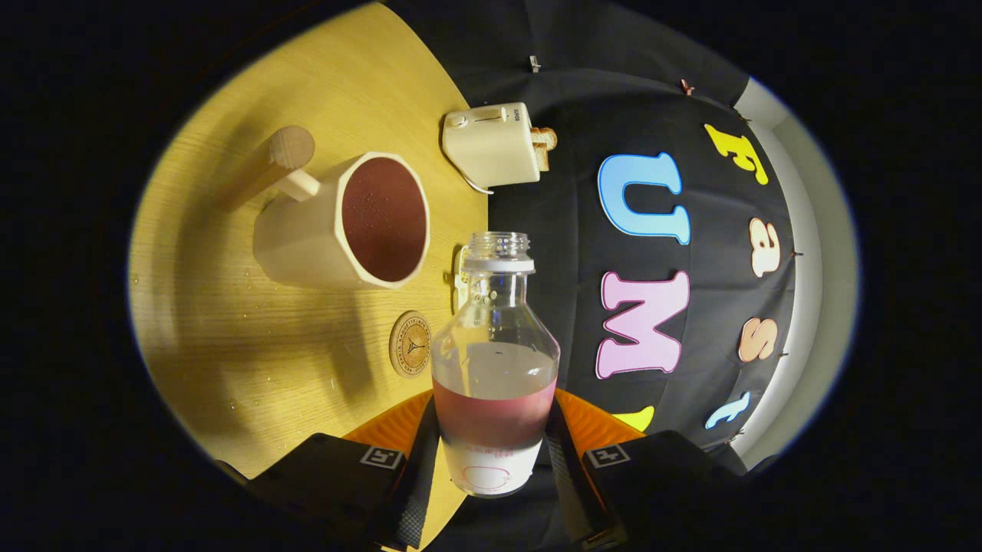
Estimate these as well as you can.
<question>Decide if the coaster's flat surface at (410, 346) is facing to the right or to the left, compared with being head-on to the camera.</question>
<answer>Right.</answer>
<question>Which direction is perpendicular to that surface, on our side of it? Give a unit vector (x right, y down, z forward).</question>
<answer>[0.94, -0.08, -0.34]</answer>
